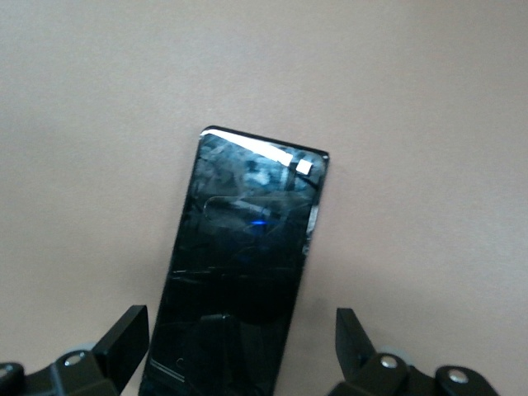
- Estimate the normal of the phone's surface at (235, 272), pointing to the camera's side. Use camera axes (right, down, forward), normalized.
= (-0.01, -0.01, -1.00)
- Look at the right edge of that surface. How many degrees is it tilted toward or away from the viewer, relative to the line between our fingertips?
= toward the viewer by 1°
